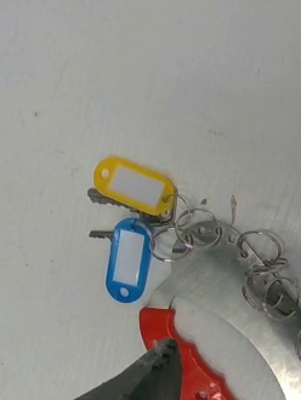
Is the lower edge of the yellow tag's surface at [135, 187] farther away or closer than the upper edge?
closer

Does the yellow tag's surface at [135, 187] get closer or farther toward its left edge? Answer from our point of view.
farther

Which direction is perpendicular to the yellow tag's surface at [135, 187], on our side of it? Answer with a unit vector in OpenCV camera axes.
[-0.39, -0.17, -0.91]

